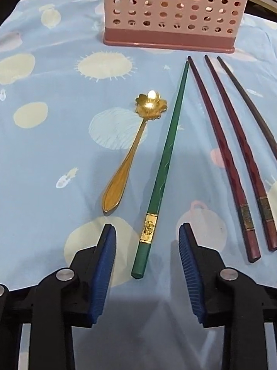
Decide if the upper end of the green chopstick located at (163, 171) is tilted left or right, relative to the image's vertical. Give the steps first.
Ends: upper (187, 62); lower (136, 279)
Result: Right
